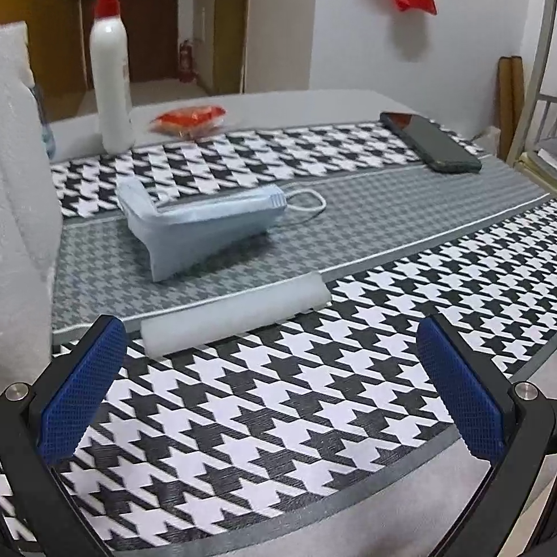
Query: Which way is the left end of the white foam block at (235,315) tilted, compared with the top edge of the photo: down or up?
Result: Down.
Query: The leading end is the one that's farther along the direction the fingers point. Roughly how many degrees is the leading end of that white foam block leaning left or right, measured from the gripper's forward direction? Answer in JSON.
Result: {"direction": "right", "degrees": 65}
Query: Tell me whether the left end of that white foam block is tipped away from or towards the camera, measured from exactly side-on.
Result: Towards.
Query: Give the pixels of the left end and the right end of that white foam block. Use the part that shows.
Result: (142,341) and (327,283)
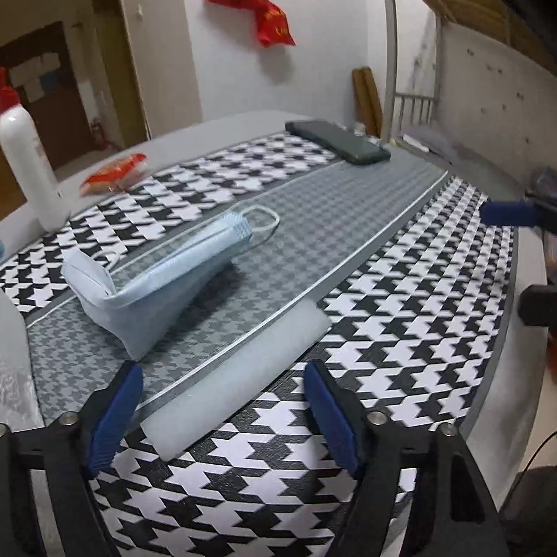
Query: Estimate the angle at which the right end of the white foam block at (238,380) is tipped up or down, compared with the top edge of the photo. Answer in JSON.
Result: {"direction": "up", "degrees": 40}
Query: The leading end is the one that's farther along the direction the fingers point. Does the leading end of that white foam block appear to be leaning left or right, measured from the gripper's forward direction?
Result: Right.
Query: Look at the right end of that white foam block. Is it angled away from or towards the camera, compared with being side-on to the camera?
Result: Away.
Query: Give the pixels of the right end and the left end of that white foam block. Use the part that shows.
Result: (319,307) and (152,446)
